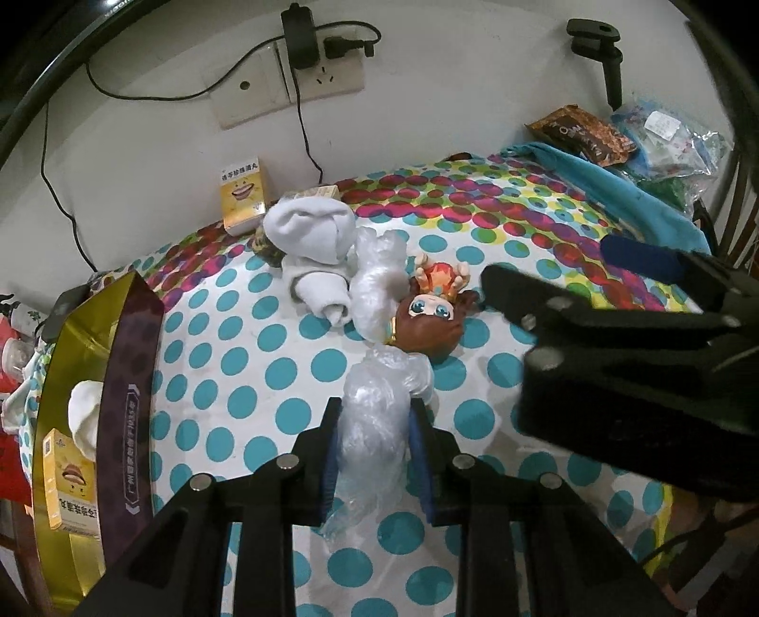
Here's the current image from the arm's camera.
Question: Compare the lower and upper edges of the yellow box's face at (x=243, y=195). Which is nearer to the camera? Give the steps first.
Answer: Normal (right, down, forward): (0.05, -0.10, -0.99)
Result: Lower

